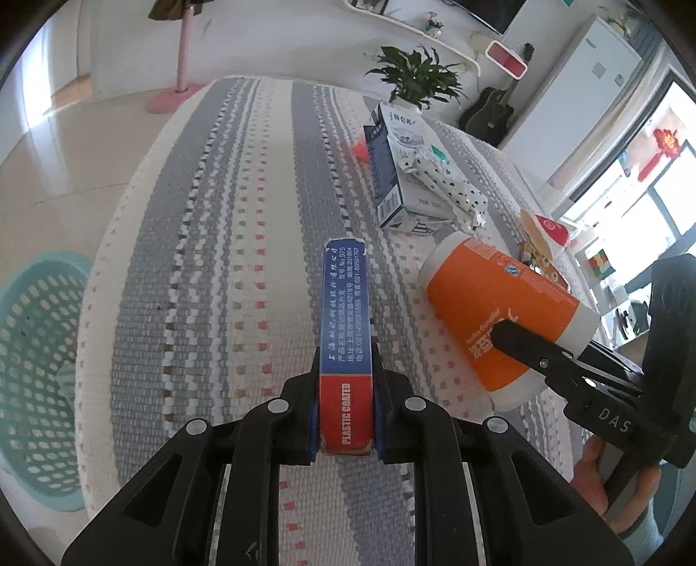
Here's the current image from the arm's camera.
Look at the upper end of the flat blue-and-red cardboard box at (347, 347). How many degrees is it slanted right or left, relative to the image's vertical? Left by 2 degrees
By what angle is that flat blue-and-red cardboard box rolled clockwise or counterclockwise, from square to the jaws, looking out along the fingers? Counterclockwise by 3 degrees
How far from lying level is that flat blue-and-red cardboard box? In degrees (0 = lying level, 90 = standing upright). 4 degrees
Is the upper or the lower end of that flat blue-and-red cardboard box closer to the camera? The lower end
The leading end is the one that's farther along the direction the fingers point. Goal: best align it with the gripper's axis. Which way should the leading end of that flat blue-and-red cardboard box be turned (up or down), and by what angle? Turn it down by 48 degrees
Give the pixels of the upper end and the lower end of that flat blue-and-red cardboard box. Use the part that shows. (343, 237) and (351, 456)
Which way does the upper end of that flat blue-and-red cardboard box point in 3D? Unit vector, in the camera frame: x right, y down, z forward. (-0.03, -0.89, 0.46)
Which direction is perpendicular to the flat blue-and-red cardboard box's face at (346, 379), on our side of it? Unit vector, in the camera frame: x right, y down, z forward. (-0.01, -0.48, -0.88)
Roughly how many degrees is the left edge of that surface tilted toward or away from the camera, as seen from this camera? Away from the camera by 1 degree
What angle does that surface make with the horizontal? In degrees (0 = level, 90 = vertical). 20 degrees
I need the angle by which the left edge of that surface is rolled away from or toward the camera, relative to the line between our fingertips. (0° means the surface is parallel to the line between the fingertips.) Away from the camera by 1 degree
